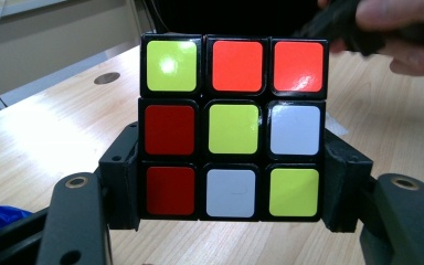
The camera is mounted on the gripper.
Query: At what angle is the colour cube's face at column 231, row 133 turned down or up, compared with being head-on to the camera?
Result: down by 3 deg
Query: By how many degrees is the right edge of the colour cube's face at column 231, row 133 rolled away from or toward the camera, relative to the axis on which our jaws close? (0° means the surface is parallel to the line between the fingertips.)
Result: toward by 2 deg
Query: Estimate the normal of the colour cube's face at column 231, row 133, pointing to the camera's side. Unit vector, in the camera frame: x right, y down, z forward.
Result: (0.03, 0.06, -1.00)
